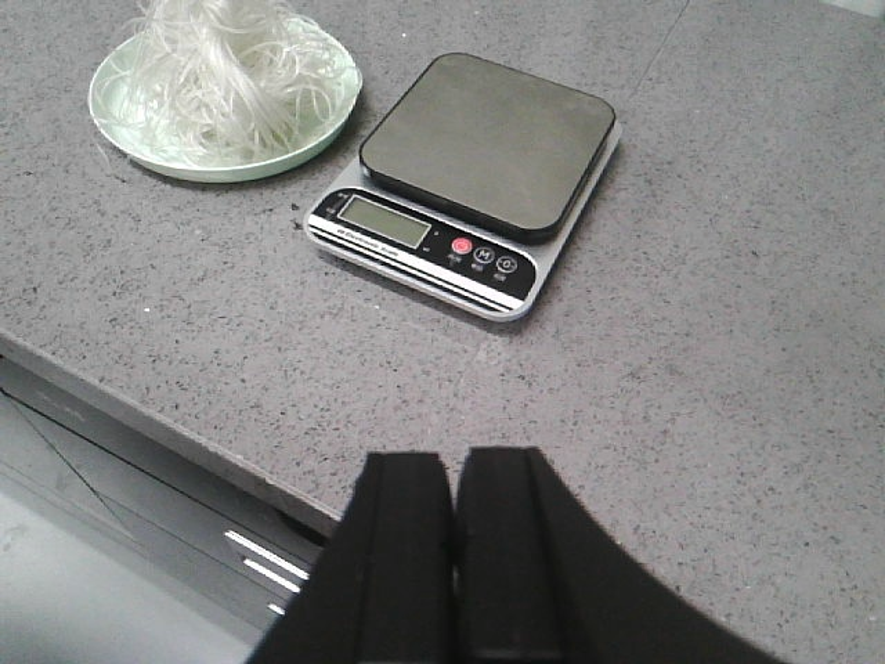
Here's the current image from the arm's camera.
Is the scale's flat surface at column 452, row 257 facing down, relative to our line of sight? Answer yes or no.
No
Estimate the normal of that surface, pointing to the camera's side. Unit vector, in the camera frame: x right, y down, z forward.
[0.00, -0.49, -0.87]
